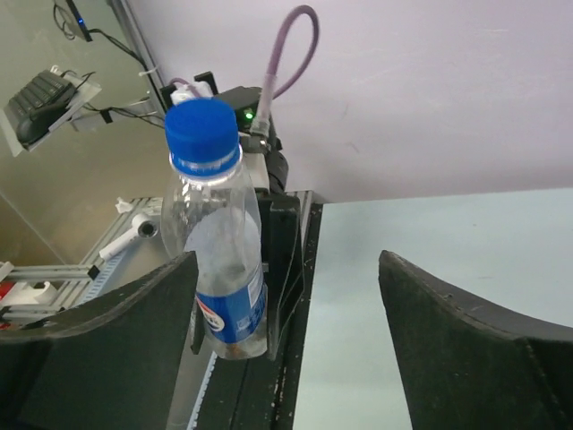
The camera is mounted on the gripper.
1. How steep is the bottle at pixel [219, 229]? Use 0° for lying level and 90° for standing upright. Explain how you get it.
Ends: lower [247, 358]; upper [192, 99]
Axis, upper to lower (right, down, forward): [0.02, 0.74, 0.67]
Up: [-0.20, -0.76, -0.62]
Result: 79°.
